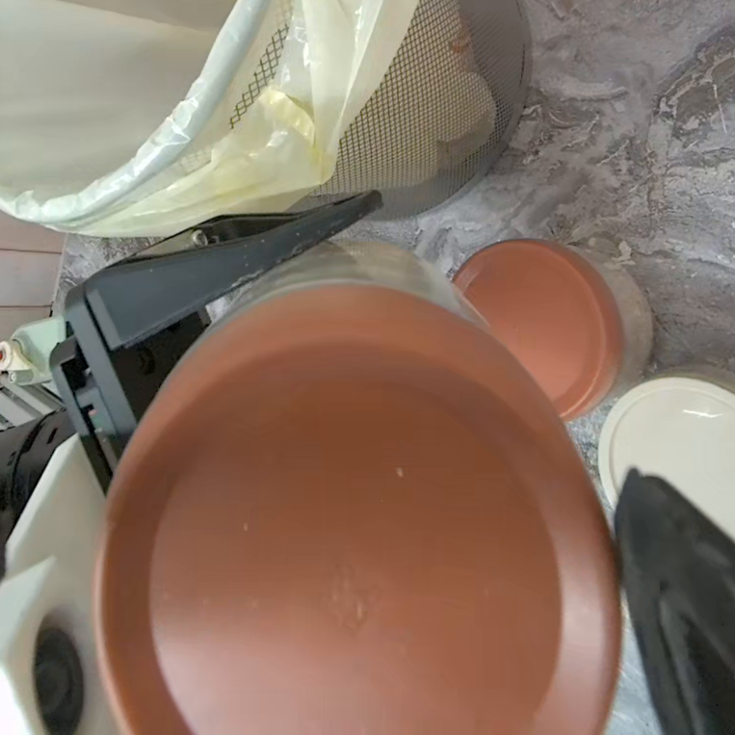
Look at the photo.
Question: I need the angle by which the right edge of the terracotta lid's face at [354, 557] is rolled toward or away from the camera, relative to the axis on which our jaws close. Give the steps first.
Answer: Normal (right, down, forward): [0.03, 0.26, -0.96]
Line between the fingertips: [1.00, 0.00, 0.07]
Result: 3 degrees toward the camera

